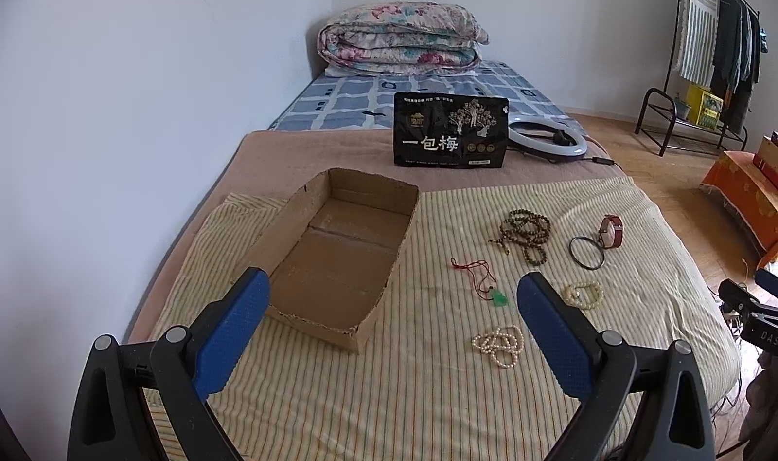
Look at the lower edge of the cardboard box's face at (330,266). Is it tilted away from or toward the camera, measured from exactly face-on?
Toward the camera

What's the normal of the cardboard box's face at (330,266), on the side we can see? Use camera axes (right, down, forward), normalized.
(0.01, -0.71, -0.70)

